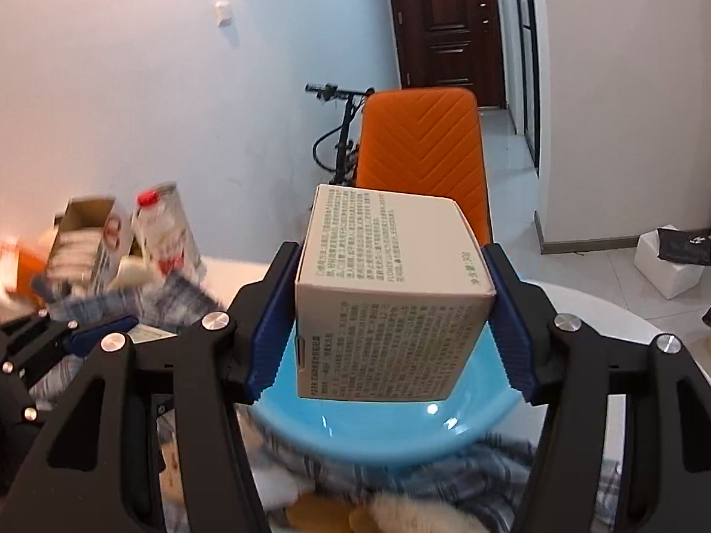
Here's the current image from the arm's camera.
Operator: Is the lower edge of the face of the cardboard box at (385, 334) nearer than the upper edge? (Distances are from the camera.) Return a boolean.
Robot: false
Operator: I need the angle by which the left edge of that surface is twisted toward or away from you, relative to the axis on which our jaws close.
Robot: 4° toward
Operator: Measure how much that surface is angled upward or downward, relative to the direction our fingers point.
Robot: 7° down
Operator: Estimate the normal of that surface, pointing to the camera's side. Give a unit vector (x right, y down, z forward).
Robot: (0.00, 0.64, -0.77)
